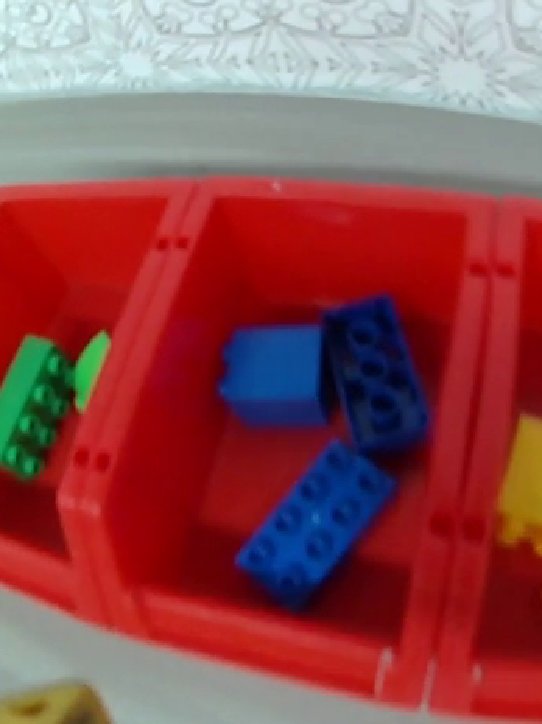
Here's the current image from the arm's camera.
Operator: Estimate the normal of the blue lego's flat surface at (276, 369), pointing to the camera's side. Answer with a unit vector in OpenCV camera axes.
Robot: x=-0.23, y=-0.45, z=-0.87
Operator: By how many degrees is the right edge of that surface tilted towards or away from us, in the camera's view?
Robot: Towards by 14 degrees.
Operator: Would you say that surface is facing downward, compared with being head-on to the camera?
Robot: No.
